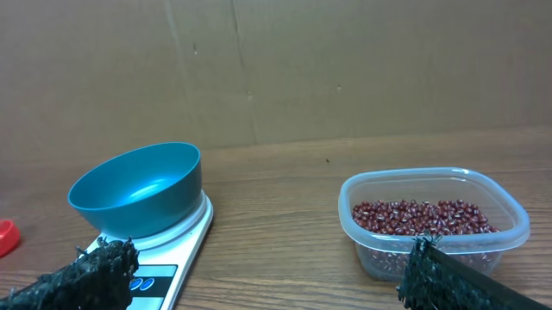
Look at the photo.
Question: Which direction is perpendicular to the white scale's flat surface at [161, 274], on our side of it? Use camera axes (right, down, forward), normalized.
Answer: x=-0.14, y=-0.83, z=-0.53

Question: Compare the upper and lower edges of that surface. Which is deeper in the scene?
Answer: upper

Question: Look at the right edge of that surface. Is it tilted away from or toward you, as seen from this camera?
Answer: toward

